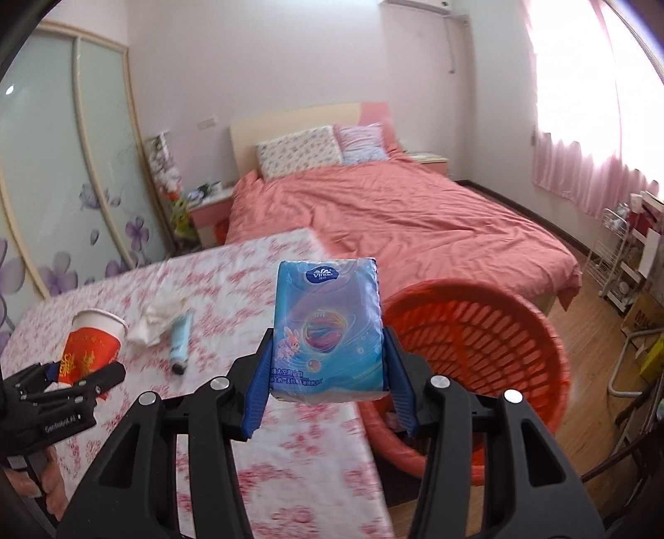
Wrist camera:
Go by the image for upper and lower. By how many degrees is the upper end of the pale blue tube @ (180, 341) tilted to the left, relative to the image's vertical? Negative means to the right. -5
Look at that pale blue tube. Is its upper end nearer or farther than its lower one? farther
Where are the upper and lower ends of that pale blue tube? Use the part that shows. (184, 309) and (178, 374)
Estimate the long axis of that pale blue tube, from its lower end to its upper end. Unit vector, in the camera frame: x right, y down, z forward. (-0.38, -0.45, 0.81)
